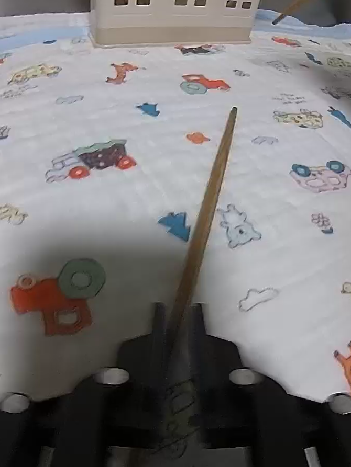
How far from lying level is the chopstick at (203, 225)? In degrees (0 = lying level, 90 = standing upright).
0 deg
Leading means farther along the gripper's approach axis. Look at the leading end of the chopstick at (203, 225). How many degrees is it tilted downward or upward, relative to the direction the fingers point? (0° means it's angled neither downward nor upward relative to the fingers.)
upward by 37 deg
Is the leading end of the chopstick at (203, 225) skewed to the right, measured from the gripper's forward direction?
yes
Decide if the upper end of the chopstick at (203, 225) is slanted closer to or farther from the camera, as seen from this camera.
farther from the camera
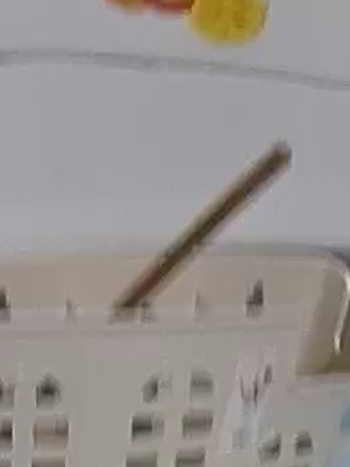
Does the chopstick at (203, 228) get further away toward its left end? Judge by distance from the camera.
yes
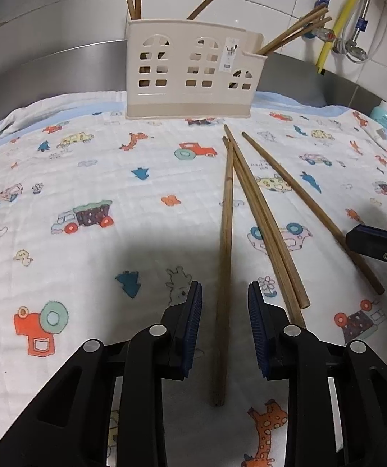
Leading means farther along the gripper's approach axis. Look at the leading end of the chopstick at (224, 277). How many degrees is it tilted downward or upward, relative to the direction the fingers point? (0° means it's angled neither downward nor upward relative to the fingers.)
upward by 37 deg
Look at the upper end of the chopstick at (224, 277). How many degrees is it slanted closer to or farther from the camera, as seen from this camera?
farther from the camera by 39 deg
